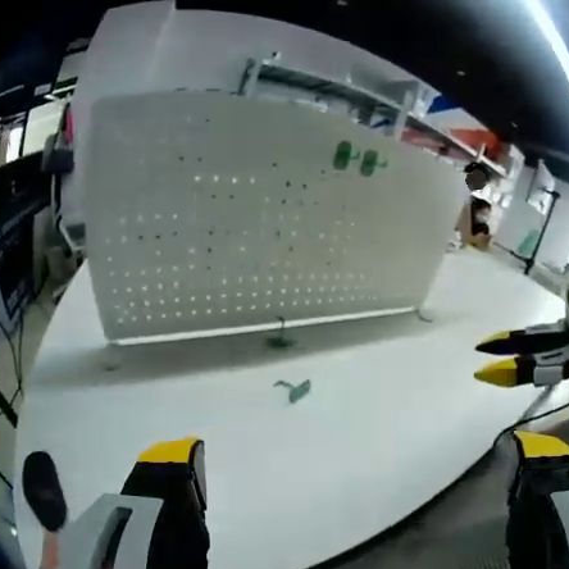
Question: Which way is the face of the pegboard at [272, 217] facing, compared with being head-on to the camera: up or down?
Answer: down

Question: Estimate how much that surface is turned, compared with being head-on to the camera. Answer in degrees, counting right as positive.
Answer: 17

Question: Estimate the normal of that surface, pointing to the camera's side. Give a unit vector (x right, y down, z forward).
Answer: (0.34, 0.48, -0.81)

